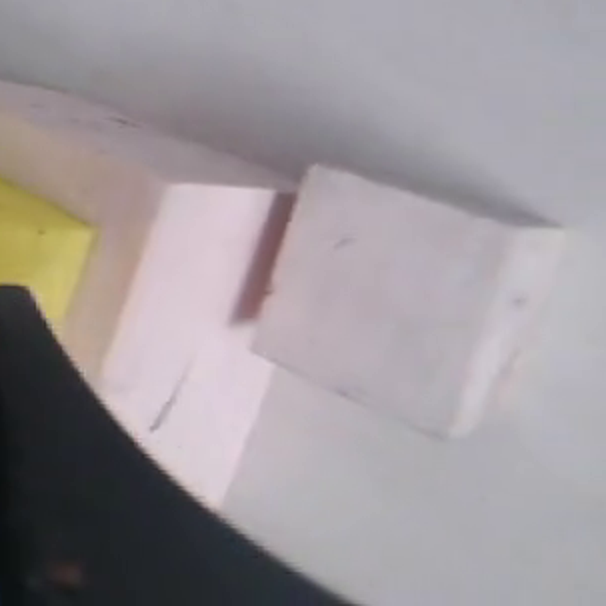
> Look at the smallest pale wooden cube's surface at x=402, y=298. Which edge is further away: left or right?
Left
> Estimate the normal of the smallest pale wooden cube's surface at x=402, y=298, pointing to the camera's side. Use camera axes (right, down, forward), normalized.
[-0.32, 0.07, -0.94]
